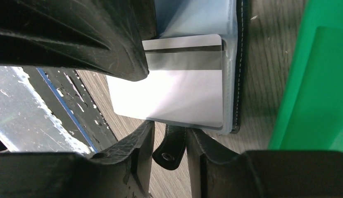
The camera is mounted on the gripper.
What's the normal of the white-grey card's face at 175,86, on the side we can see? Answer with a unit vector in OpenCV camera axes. x=-0.43, y=0.43, z=-0.80
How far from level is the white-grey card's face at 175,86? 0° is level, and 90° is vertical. 7°
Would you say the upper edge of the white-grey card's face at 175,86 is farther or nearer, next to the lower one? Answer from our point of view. Nearer
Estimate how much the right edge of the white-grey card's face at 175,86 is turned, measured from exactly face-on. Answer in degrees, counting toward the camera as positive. 26
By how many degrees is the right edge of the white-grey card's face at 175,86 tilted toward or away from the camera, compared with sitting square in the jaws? Toward by 25°
